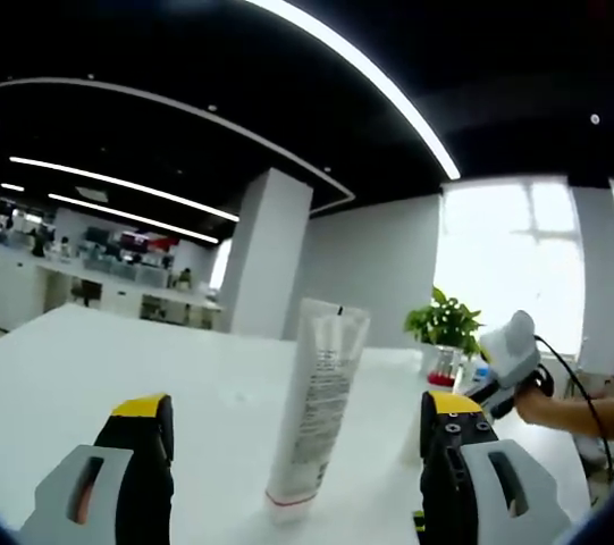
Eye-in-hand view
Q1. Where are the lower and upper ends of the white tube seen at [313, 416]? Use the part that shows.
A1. [281, 521] and [338, 304]

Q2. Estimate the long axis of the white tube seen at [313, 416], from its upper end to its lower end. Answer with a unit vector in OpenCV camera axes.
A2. [-0.19, 0.96, -0.20]

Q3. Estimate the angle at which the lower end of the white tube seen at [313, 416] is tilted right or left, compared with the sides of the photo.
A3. Left by 15°.

